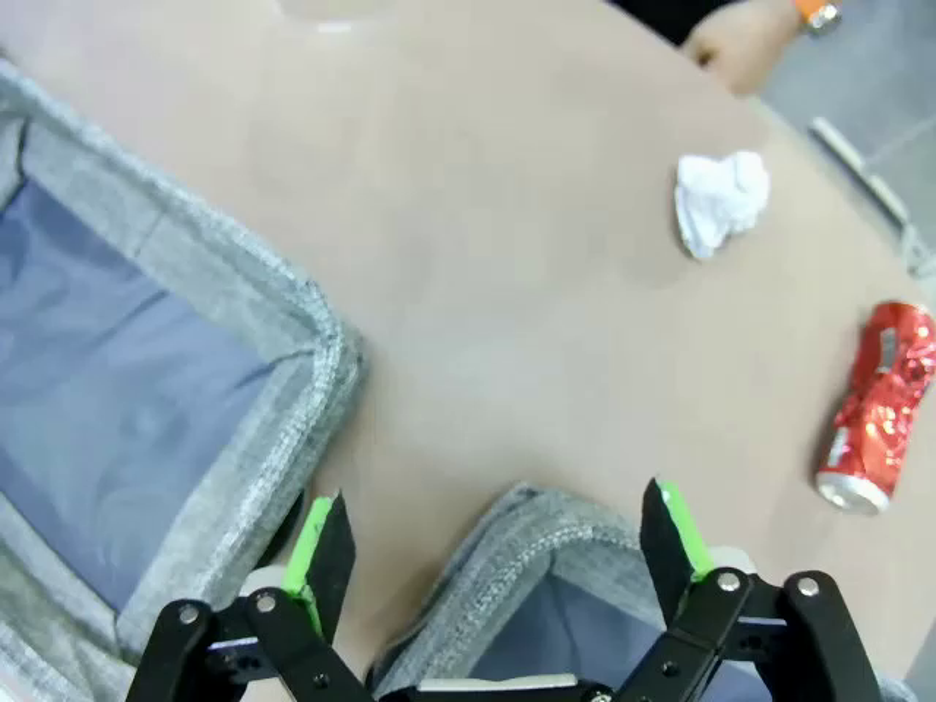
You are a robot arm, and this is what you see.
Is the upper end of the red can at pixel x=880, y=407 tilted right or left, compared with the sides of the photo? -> right
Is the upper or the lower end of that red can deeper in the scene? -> the upper end
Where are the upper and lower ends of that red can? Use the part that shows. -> x=902, y=301 and x=848, y=511
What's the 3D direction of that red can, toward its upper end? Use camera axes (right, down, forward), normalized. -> x=0.50, y=-0.83, z=0.23
